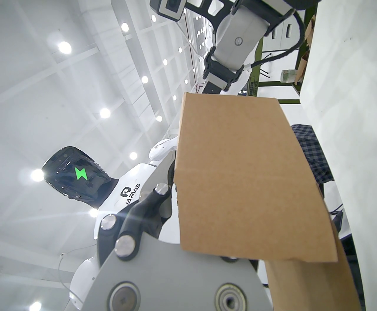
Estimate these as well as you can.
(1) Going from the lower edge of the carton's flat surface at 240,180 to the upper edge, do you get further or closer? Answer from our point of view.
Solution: further
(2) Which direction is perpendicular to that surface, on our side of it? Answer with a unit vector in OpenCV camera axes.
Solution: x=0.02, y=-0.59, z=-0.81
